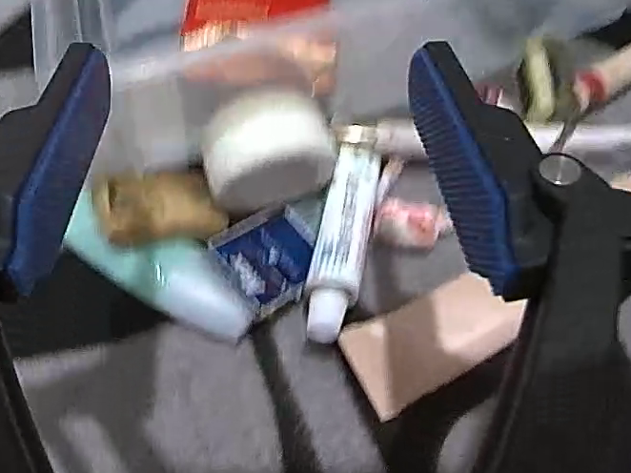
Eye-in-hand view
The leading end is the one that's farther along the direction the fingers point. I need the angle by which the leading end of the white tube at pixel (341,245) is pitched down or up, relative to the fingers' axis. 8° up
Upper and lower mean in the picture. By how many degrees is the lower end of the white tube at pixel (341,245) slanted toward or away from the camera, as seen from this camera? 35° toward
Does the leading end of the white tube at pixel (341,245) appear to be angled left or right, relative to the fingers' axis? right
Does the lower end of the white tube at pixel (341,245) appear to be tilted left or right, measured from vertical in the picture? left
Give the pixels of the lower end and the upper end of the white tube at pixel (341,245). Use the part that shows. (319,343) and (360,146)
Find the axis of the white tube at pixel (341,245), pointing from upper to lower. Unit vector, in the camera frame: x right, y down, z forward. [-0.18, 0.81, -0.56]
